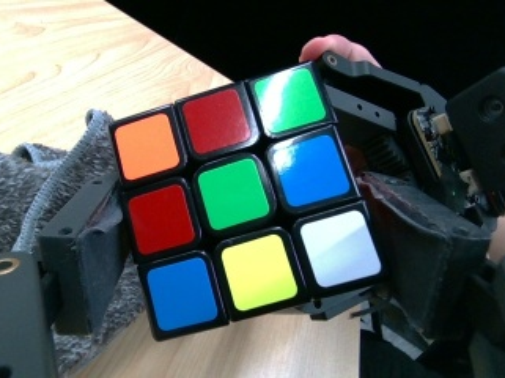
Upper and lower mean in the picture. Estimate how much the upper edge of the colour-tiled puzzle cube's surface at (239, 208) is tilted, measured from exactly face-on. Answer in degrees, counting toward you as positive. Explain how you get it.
Normal (right, down, forward): x=0.03, y=-0.18, z=-0.98
Result: -7
